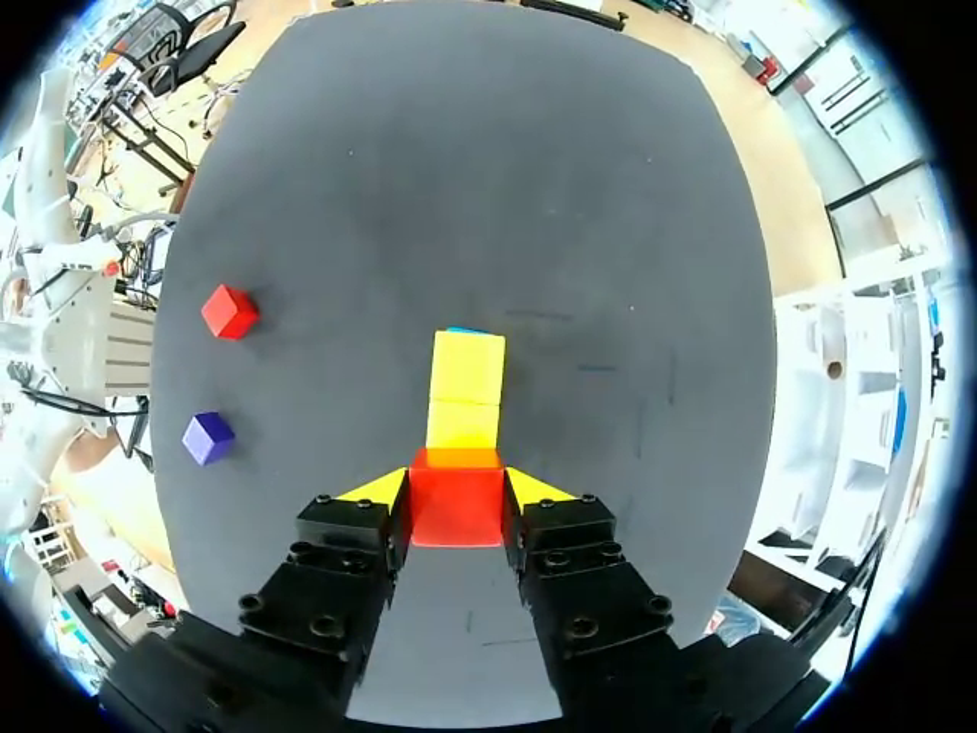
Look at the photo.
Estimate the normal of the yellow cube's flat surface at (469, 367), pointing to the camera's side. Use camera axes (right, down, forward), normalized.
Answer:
x=0.10, y=-0.03, z=-0.99
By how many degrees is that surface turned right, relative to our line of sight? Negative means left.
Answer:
3
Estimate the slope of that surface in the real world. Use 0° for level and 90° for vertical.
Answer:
1°
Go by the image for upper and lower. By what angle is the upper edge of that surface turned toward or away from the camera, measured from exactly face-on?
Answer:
away by 2°
